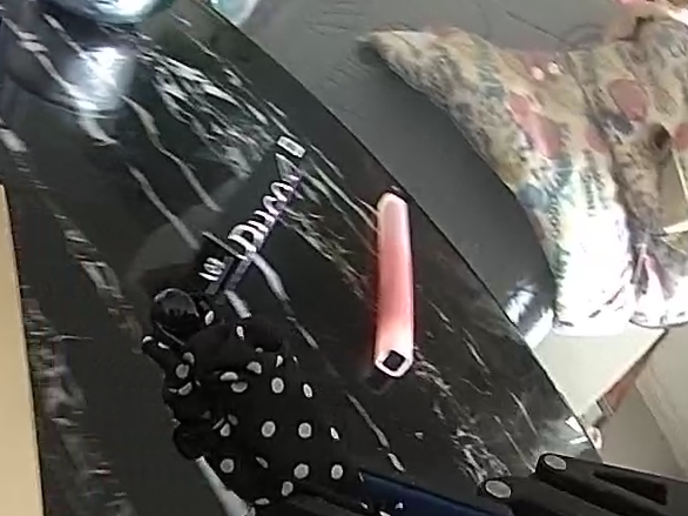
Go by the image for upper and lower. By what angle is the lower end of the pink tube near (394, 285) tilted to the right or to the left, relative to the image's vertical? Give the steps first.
Ends: lower (392, 377); upper (391, 193)
Result: 0 degrees
